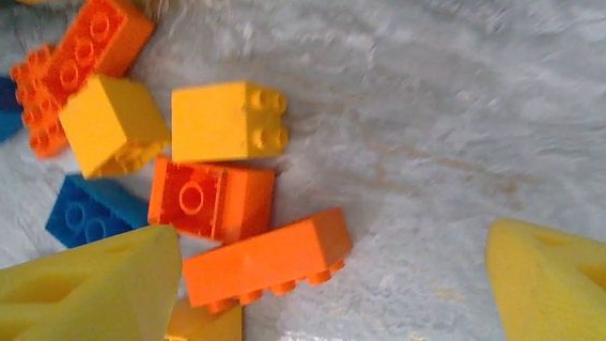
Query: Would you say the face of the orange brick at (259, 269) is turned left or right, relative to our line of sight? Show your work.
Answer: Normal (right, down, forward): (-0.40, 0.11, -0.91)
Result: left
